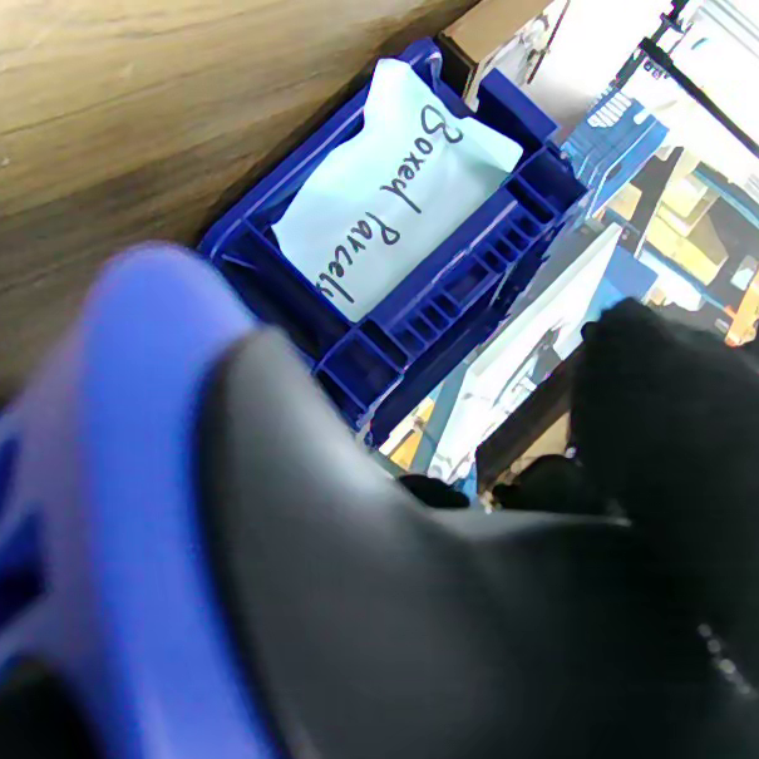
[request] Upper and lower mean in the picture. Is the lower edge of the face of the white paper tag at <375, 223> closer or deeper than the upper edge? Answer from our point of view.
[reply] Closer.
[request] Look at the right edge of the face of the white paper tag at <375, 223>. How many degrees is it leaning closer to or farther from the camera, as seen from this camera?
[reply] 4 degrees farther.
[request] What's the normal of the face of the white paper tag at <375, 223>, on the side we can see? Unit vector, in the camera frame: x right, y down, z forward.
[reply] [0.08, -0.18, -0.98]
